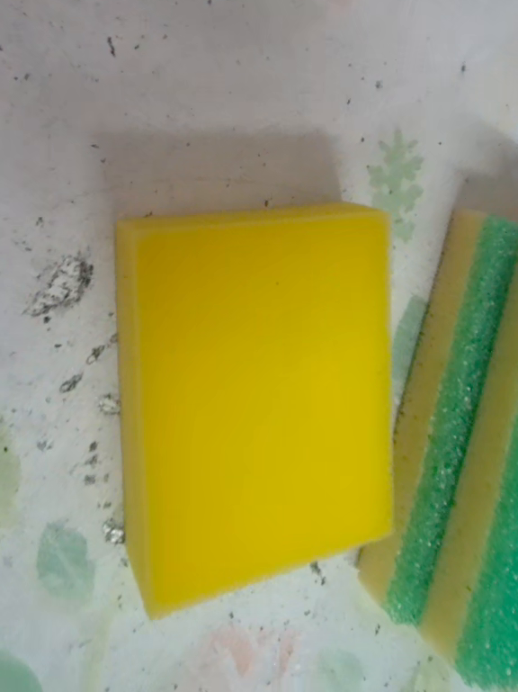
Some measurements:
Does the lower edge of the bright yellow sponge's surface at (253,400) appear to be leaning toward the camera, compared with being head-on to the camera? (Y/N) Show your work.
Normal (right, down, forward): (0.39, 0.29, -0.87)
Result: N
